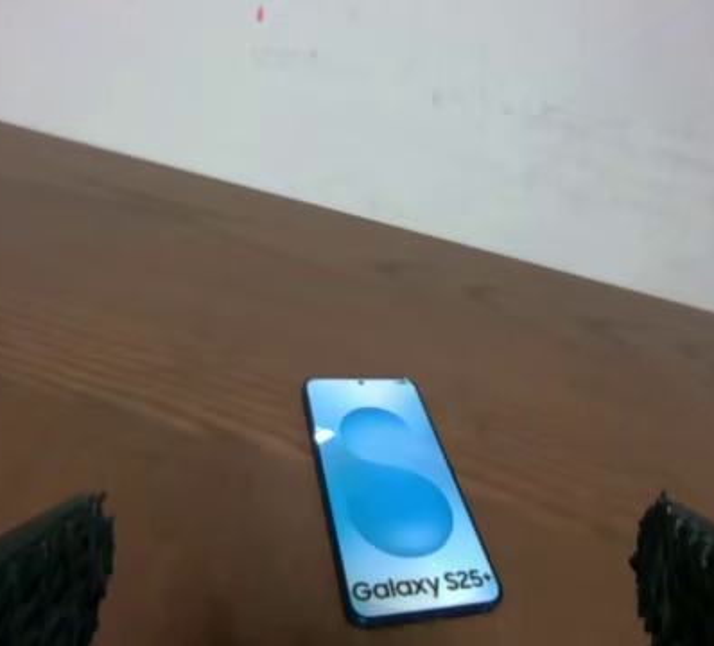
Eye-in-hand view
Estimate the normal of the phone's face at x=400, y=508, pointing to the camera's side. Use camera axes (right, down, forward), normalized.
x=0.19, y=-0.82, z=-0.54
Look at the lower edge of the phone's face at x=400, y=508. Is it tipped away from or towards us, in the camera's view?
towards
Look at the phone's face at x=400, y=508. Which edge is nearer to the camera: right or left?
left
